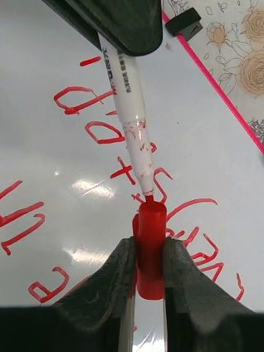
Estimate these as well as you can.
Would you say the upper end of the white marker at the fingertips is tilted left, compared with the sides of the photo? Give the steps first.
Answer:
Ends: upper (113, 32); lower (149, 195)
Result: Yes
